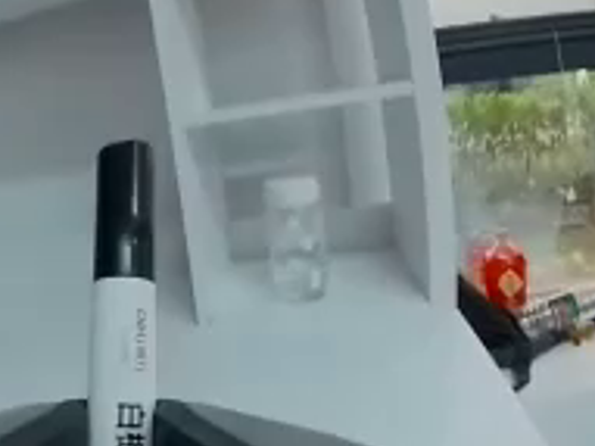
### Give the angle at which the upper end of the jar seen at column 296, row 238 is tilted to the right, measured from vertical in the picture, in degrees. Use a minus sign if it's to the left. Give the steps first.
Ends: upper column 291, row 177; lower column 301, row 300
Result: -5

